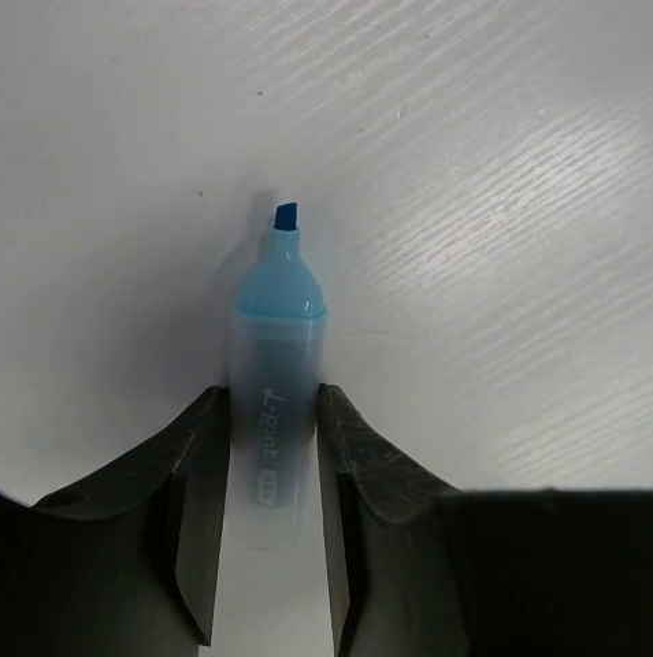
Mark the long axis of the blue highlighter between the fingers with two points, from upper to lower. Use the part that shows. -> x=284, y=203 and x=262, y=549
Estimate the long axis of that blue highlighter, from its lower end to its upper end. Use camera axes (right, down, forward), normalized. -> [0.10, -0.92, -0.39]
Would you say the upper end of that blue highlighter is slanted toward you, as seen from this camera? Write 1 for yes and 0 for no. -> 1
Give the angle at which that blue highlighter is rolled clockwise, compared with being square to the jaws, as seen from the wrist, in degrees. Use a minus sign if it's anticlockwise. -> 5
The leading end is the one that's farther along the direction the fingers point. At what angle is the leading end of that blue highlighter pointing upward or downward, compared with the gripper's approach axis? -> 63° upward.
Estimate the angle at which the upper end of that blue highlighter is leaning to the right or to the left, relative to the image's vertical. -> 4° to the right.
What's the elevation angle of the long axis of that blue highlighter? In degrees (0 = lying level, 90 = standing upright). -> 1°.
